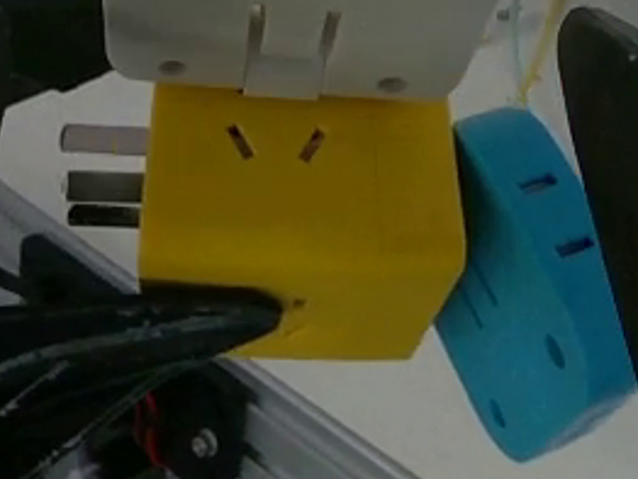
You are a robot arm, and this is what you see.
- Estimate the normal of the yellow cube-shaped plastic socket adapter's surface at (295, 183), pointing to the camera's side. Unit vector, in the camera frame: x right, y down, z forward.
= [0.10, -0.31, -0.95]
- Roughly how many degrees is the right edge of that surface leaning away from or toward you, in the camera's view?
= away by 5°
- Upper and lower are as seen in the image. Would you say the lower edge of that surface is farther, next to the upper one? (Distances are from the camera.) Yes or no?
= no
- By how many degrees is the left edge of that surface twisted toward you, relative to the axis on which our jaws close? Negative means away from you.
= 4
